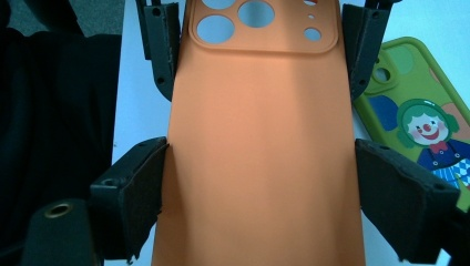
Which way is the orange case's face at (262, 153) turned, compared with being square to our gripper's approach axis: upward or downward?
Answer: up
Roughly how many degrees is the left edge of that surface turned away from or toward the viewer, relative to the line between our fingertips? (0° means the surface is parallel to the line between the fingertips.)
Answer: 1° away
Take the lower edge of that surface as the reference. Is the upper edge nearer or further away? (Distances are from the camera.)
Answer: further away
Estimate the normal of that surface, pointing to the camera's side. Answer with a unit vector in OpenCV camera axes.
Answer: [0.00, -0.22, -0.97]
